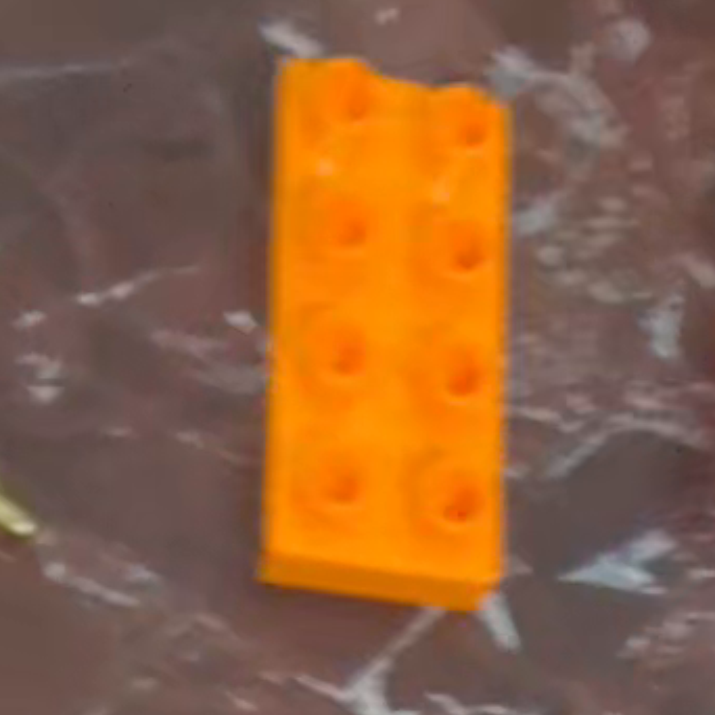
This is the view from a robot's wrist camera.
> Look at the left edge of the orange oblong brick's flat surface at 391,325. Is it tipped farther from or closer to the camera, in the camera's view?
Closer.
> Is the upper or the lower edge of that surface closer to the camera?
Lower.
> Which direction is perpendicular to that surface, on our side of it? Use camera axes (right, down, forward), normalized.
x=0.18, y=-0.49, z=-0.86
